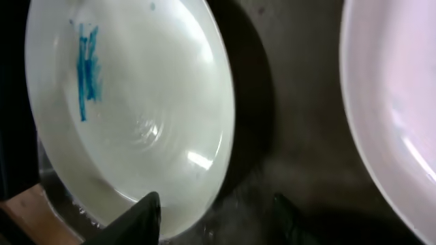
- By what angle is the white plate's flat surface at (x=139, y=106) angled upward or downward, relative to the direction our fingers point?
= 12 degrees up.
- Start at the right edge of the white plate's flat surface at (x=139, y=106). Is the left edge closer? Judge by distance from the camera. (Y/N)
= N
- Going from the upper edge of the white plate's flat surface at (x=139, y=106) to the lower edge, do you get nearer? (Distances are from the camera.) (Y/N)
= N
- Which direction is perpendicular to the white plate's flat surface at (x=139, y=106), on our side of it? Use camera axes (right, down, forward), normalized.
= x=-0.48, y=0.18, z=-0.86
